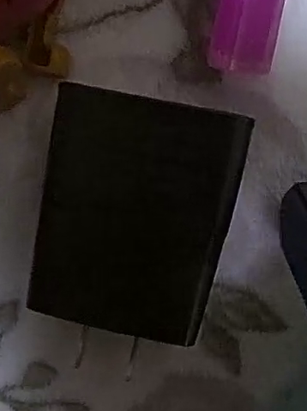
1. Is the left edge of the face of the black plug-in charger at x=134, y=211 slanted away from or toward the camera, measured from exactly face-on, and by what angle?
away from the camera by 6°
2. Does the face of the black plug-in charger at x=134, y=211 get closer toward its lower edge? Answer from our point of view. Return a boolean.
false
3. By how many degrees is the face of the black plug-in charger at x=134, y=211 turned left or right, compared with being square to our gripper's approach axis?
left by 8°
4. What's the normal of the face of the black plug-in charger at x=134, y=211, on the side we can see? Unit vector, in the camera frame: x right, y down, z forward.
(-0.07, 0.17, -0.98)
